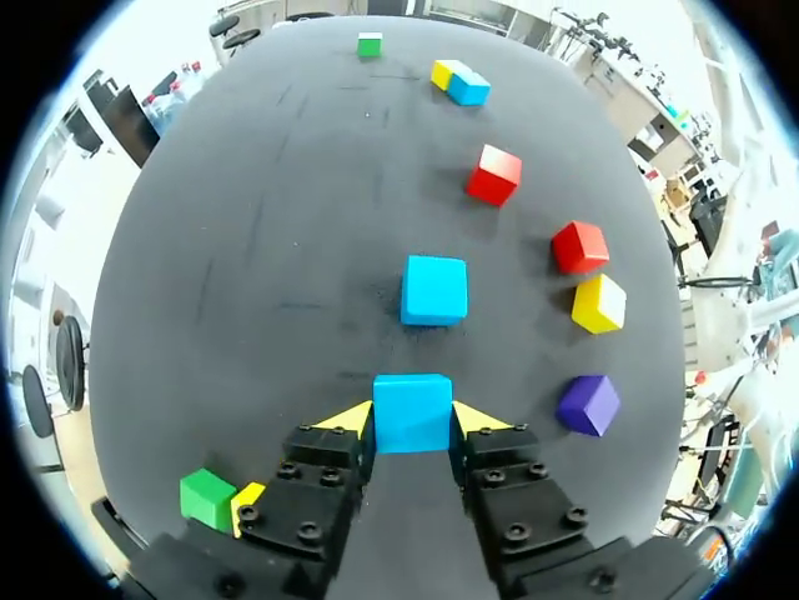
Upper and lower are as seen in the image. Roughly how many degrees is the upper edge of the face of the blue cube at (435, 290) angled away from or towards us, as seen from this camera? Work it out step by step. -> Normal (right, down, forward): x=0.08, y=-0.24, z=-0.97
Result: away by 16 degrees
